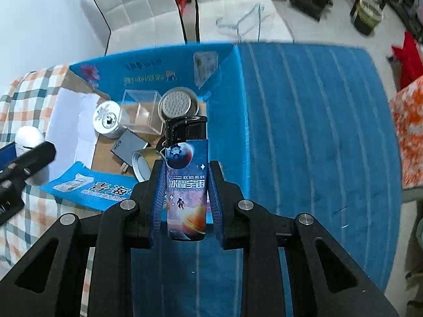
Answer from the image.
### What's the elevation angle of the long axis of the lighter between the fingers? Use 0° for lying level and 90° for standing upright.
19°

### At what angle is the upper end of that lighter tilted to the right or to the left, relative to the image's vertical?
0°

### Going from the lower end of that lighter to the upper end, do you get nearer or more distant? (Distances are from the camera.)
nearer

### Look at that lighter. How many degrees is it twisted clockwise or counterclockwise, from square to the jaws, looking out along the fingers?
CCW by 1°

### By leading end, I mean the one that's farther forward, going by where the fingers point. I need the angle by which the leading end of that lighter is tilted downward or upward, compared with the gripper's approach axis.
up by 72°

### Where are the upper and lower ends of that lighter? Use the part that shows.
[186, 116] and [187, 240]

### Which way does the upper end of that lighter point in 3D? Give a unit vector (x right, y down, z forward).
x=0.00, y=-0.99, z=-0.16

